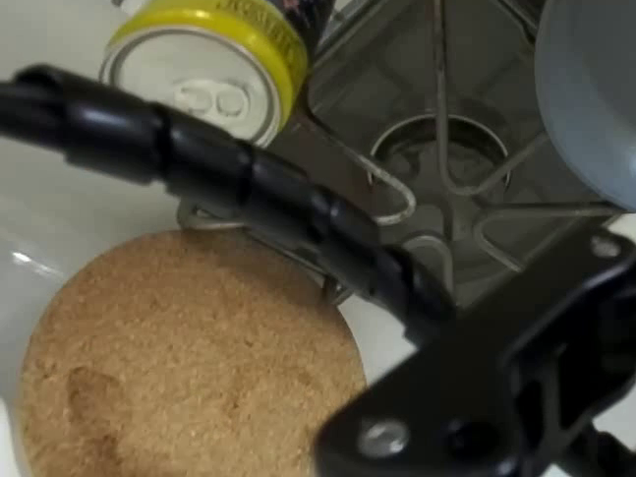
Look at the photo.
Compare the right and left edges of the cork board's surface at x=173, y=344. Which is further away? The right edge
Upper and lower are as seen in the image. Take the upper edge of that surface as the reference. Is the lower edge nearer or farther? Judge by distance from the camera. Nearer
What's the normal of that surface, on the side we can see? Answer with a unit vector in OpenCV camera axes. x=0.59, y=-0.31, z=-0.74
